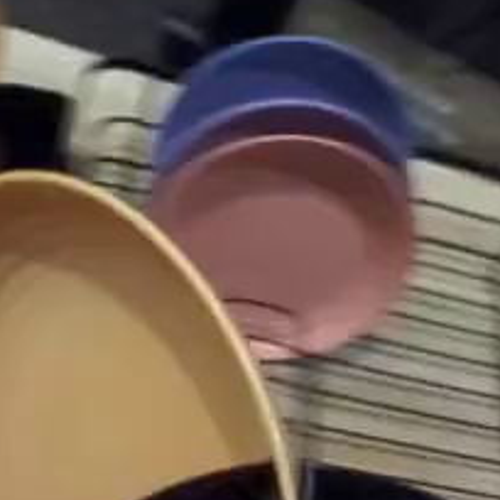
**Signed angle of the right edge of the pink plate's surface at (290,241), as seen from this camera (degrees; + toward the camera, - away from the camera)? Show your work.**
Normal (right, down, forward): x=0.05, y=0.54, z=-0.84
Result: -6

